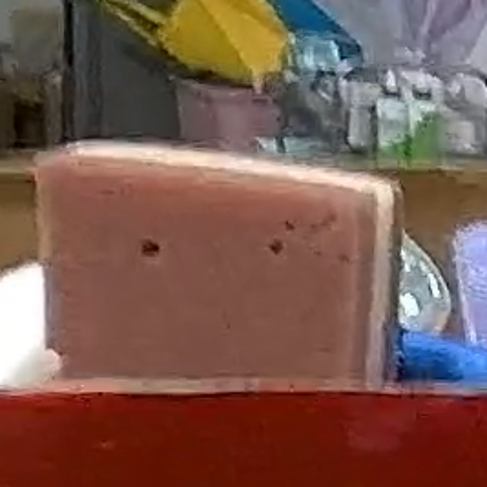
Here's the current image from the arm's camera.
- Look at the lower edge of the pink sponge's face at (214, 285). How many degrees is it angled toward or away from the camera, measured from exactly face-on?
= 8 degrees away
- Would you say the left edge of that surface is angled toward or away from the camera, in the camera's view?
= away
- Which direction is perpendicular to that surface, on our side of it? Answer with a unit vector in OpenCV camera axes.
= [-0.40, 0.10, -0.91]
